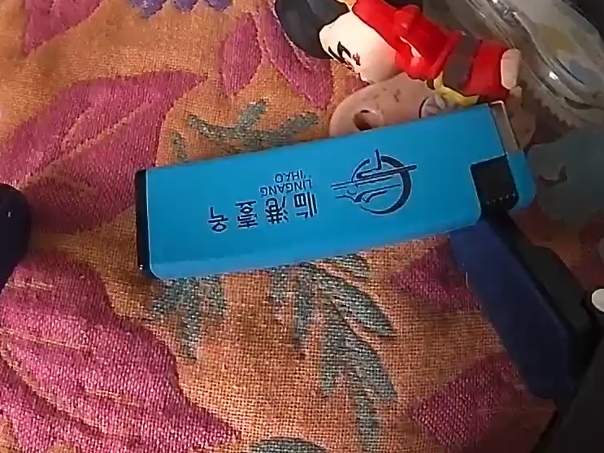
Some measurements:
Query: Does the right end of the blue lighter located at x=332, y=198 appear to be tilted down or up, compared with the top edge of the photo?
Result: Up.
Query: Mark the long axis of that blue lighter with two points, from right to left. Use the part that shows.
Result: x=525, y=147 and x=134, y=231
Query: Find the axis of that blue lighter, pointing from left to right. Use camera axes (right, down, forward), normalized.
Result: (0.98, -0.19, -0.02)
